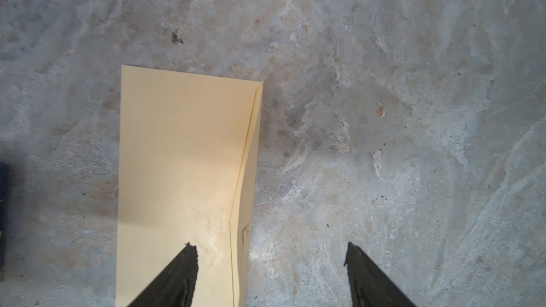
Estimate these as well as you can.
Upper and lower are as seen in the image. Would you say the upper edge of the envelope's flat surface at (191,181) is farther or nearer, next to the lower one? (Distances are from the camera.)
Nearer.

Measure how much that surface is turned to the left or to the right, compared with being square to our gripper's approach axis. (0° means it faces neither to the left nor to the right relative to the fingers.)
Right by 2°.

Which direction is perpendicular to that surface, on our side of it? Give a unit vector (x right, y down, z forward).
x=0.06, y=0.13, z=-0.99

